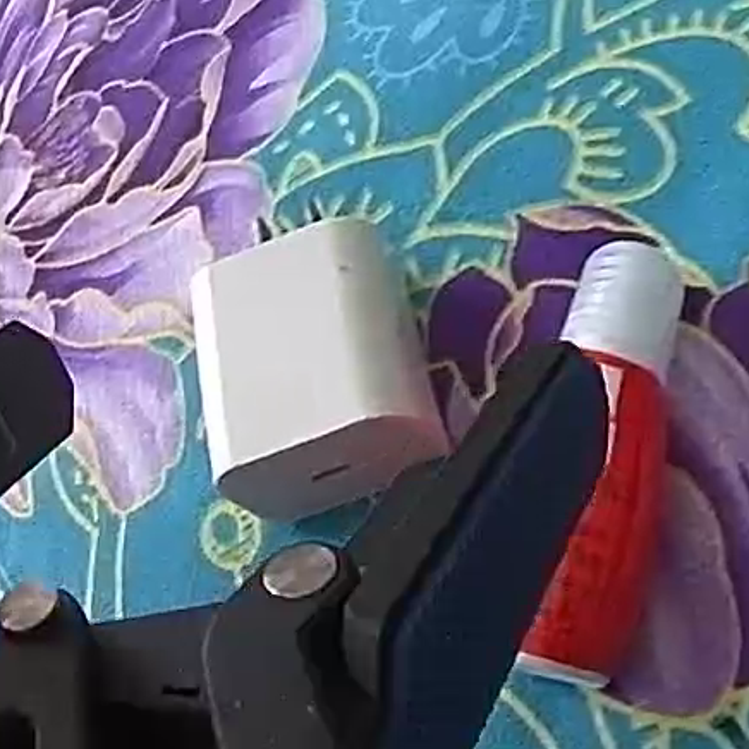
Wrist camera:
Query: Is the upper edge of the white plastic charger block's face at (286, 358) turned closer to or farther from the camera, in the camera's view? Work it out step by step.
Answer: Normal (right, down, forward): x=-0.44, y=-0.38, z=-0.81
Result: Farther.
